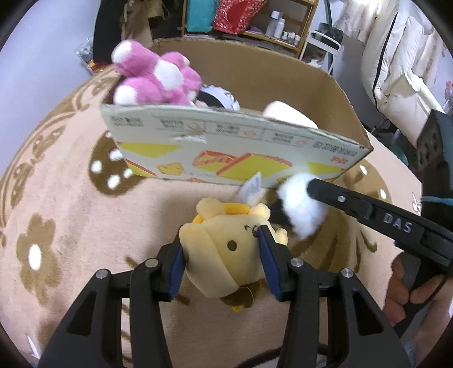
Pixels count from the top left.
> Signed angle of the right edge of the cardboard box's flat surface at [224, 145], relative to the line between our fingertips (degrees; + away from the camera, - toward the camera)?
-2
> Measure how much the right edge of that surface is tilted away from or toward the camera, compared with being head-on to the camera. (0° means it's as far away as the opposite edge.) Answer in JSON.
{"direction": "toward", "degrees": 3}
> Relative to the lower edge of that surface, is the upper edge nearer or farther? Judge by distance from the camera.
Nearer
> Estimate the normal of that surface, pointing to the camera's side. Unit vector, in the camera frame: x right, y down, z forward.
(-0.02, 0.91, -0.40)
